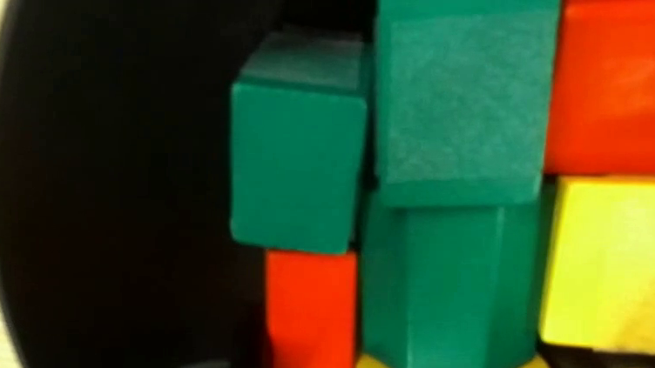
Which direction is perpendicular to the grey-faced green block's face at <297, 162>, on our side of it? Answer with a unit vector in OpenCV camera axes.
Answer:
(-0.08, 0.36, -0.93)
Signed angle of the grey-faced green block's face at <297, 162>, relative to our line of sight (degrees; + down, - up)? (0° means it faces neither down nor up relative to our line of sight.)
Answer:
19
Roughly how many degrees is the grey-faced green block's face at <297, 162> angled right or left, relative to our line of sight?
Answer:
left by 8°
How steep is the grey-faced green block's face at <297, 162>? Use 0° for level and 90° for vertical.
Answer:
10°
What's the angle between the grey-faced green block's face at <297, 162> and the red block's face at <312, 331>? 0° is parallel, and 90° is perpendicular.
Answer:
12°
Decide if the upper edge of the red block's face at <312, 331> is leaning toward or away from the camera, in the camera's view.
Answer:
toward the camera
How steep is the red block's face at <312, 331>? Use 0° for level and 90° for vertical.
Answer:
11°
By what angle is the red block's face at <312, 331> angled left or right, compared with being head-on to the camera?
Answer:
left by 2°
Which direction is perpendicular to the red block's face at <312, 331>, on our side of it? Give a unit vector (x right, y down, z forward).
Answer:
(-0.01, 0.18, -0.98)
